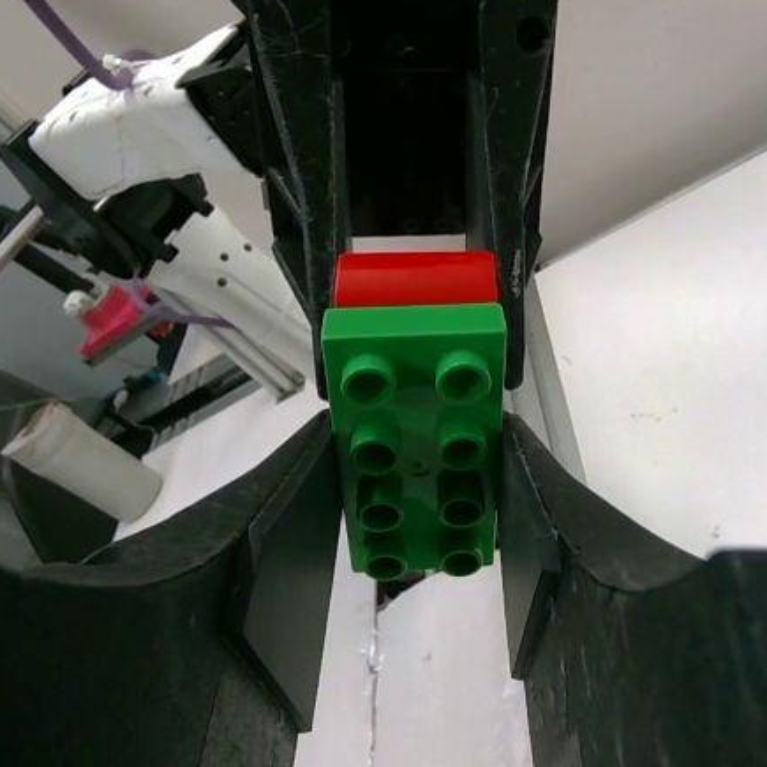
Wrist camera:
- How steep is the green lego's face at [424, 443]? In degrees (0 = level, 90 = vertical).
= 84°
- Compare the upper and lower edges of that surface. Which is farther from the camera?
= lower
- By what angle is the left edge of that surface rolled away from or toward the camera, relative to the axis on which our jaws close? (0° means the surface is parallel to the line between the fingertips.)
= toward by 4°
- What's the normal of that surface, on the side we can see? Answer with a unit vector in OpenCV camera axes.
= [-0.02, 0.57, -0.82]
